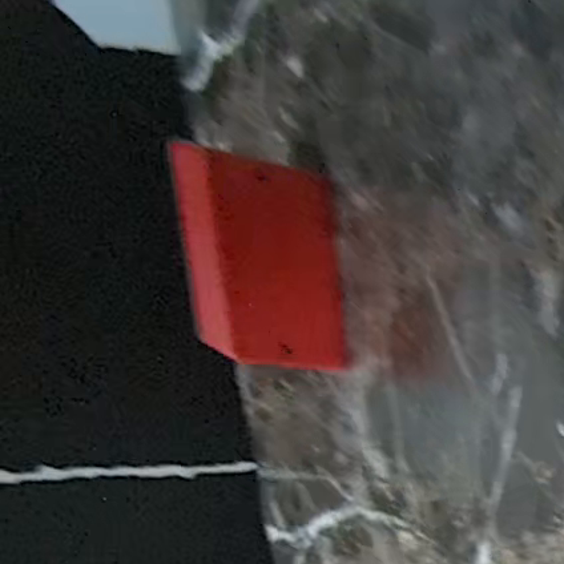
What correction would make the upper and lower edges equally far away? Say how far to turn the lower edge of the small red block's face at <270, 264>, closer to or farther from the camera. Turn it 5° closer to the camera.
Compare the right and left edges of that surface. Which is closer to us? Left.
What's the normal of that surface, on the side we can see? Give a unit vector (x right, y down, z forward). x=0.25, y=0.10, z=-0.96
